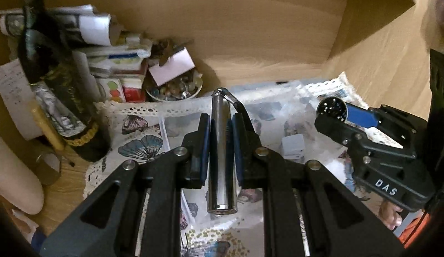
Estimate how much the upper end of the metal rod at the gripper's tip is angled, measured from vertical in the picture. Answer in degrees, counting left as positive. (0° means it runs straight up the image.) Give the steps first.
Ends: upper x=221, y=88; lower x=222, y=214
Result: 1
